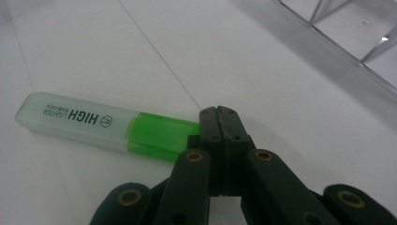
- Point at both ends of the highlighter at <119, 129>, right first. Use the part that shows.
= <196, 146> and <18, 107>
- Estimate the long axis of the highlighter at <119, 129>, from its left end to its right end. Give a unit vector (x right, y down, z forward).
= x=0.96, y=0.18, z=-0.20
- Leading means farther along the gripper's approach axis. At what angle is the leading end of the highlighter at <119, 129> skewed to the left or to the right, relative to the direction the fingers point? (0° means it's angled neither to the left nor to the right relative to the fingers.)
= 75° left.
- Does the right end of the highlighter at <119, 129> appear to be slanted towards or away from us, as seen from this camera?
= Towards.
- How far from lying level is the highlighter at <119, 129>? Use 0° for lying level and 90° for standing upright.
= 0°.
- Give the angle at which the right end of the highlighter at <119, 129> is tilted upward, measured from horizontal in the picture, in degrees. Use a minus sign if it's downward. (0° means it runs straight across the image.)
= -12
